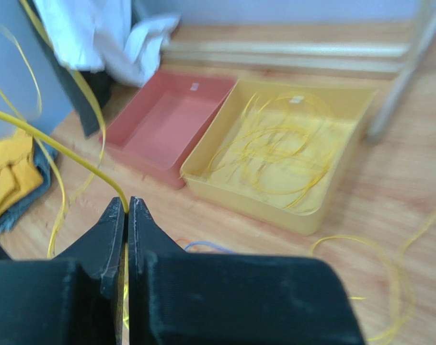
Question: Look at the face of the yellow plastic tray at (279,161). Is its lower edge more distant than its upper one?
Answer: No.

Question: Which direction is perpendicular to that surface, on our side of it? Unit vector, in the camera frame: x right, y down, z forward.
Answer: x=-0.23, y=-0.58, z=-0.78

